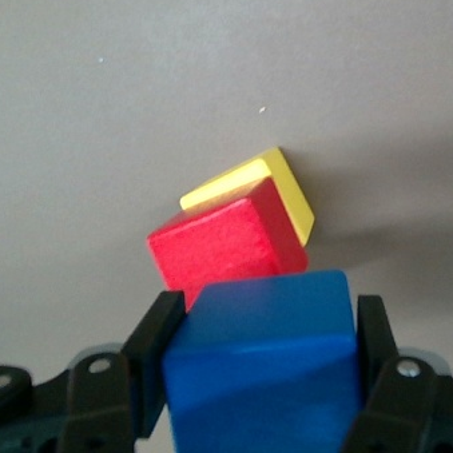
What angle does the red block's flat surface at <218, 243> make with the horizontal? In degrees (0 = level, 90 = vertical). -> 3 degrees
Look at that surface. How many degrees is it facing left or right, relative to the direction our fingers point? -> left by 9 degrees
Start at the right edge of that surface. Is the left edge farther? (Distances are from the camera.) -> yes
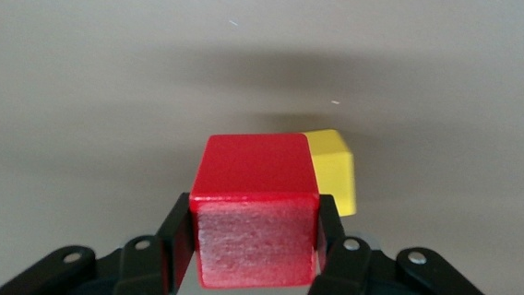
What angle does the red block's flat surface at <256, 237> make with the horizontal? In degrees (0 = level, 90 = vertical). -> 5 degrees
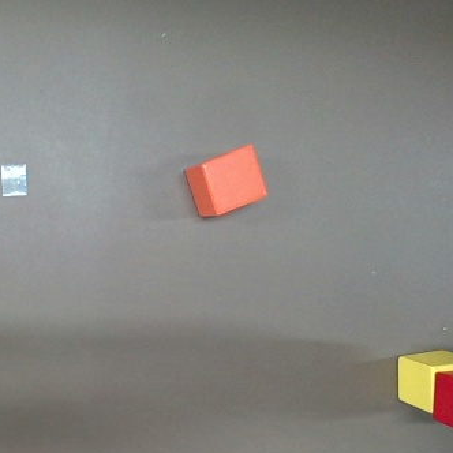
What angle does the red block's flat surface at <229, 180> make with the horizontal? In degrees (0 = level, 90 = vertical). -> 2 degrees
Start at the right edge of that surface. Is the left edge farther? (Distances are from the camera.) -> no
